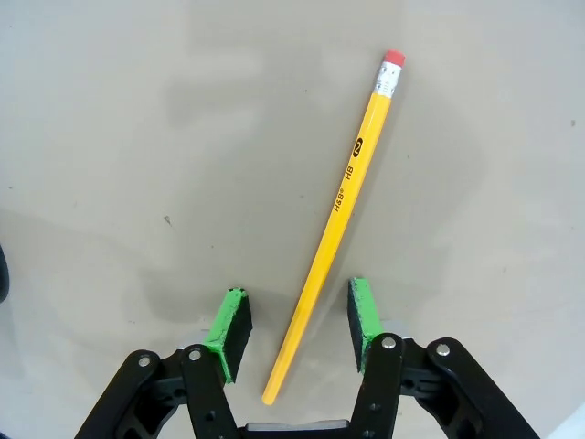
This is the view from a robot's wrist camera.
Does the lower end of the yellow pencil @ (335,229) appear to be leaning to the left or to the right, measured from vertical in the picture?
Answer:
left
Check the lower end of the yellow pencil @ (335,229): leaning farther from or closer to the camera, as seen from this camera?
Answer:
farther
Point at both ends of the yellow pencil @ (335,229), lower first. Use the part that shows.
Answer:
(265,404) and (396,51)
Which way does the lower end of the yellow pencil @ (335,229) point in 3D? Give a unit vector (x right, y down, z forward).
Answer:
x=-0.27, y=0.88, z=0.38
